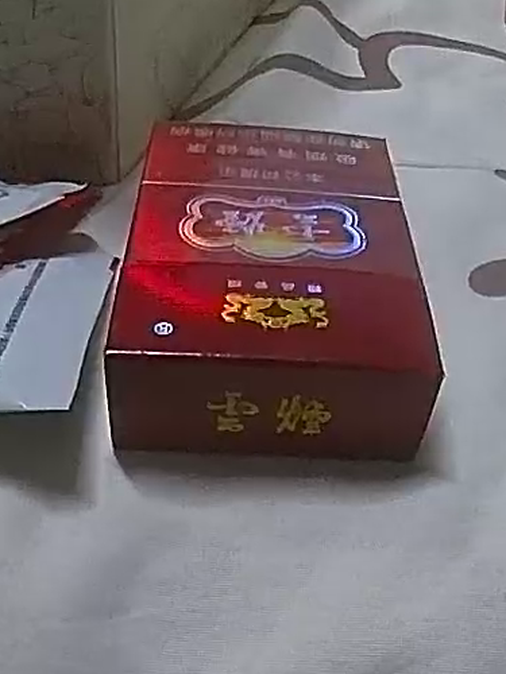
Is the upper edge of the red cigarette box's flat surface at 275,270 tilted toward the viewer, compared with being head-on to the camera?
no
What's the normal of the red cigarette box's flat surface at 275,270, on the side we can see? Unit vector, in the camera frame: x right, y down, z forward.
x=0.06, y=-0.76, z=-0.64
